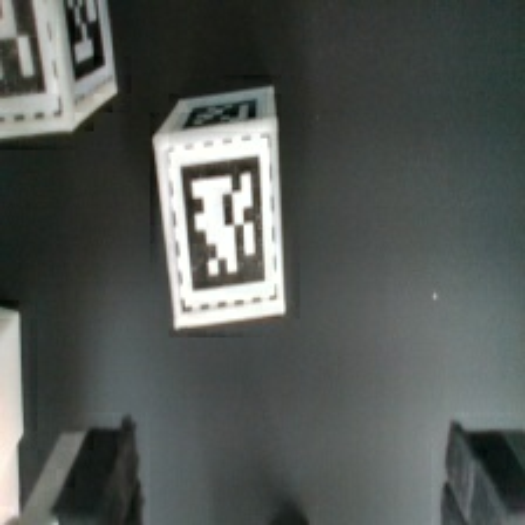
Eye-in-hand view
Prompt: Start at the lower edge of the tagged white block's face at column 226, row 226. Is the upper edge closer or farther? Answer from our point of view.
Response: Closer

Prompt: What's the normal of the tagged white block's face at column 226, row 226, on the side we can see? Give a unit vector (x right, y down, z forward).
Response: (0.01, 0.38, -0.93)

